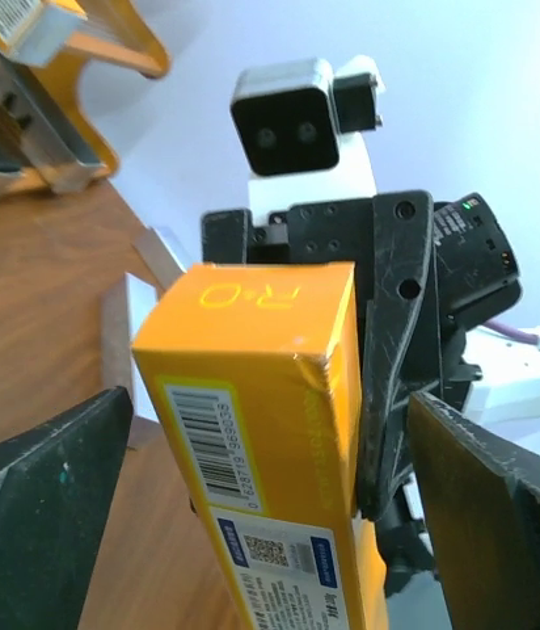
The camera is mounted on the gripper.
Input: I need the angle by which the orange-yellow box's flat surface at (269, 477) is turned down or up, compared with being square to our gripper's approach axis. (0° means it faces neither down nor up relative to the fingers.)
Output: 14° up
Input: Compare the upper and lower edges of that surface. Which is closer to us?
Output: upper
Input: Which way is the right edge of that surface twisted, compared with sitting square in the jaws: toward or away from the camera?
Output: toward
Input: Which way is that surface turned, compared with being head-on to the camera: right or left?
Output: left
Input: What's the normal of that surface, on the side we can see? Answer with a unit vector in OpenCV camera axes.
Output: x=-0.29, y=0.54, z=-0.79
